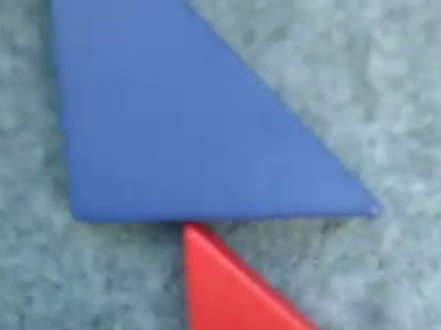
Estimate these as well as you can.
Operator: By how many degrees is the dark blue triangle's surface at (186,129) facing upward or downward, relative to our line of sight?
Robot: Up by 3°
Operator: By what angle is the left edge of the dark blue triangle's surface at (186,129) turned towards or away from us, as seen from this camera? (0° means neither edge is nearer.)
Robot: Away by 7°
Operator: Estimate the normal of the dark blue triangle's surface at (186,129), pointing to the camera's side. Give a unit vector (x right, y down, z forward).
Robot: [-0.08, 0.00, -1.00]
